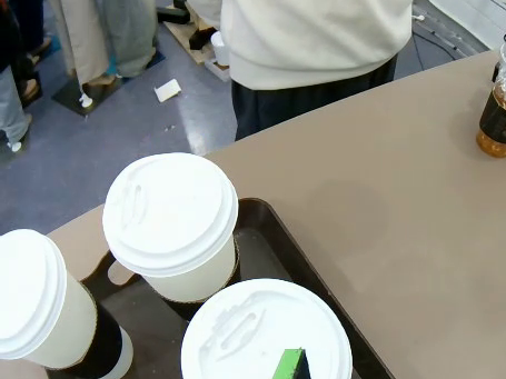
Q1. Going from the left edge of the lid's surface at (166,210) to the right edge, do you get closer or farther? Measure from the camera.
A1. closer

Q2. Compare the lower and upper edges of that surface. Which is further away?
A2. the upper edge

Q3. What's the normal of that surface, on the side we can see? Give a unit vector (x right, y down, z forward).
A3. [-0.09, -0.49, -0.86]

